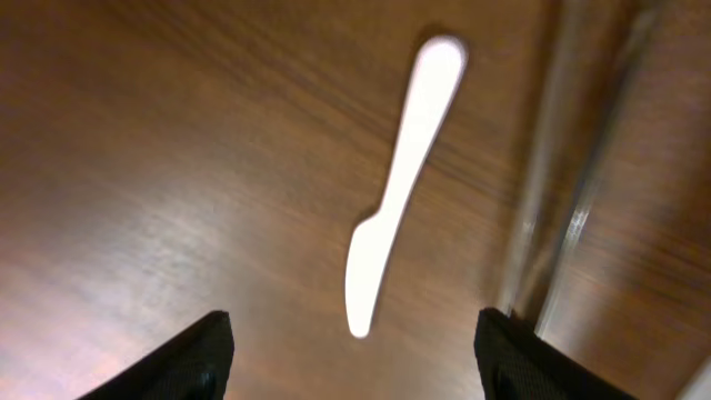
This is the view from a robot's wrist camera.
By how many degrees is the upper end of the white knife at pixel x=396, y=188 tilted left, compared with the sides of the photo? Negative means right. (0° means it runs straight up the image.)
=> -21
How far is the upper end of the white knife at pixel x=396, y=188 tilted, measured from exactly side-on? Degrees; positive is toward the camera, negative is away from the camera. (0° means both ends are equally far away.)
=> 18
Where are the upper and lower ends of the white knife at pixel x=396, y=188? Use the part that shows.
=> x=453, y=37 and x=342, y=332
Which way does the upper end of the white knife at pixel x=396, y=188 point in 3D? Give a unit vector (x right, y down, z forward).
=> [0.30, -0.90, -0.32]
